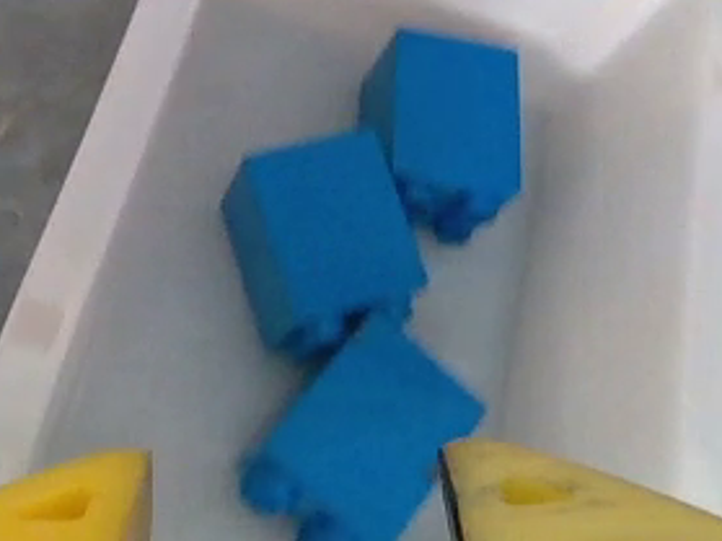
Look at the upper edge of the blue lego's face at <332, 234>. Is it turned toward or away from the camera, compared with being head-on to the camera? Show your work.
Normal (right, down, forward): x=0.28, y=-0.27, z=-0.92
Result: Away
